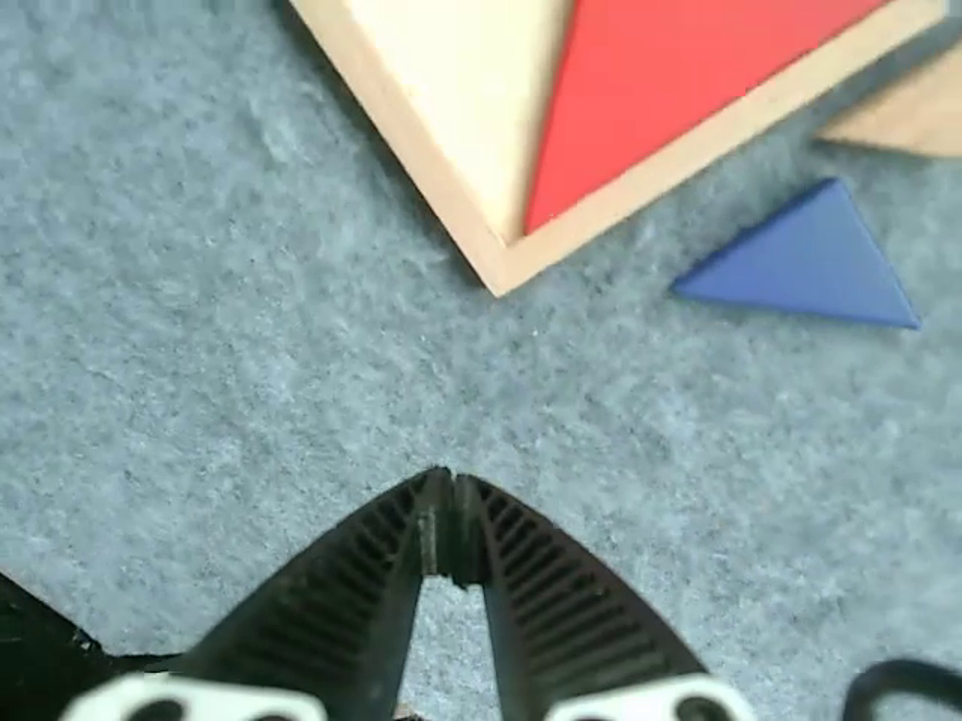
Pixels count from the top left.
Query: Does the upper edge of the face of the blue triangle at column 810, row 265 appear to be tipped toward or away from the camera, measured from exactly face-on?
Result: toward
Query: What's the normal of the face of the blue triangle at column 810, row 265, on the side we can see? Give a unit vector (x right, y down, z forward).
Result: x=-0.02, y=0.33, z=-0.94
